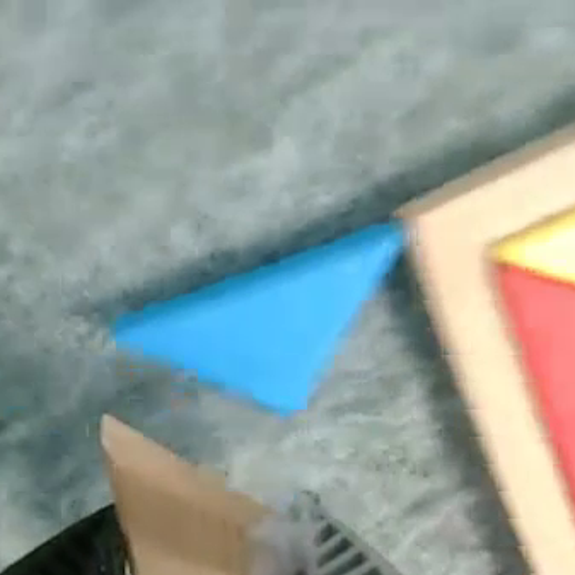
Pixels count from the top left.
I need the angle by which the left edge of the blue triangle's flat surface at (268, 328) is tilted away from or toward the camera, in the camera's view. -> 4 deg toward the camera
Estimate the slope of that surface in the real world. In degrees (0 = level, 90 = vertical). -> 1 deg
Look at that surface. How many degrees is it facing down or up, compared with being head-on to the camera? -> 23 deg down
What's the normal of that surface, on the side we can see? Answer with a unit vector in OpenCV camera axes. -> (0.09, 0.35, -0.93)
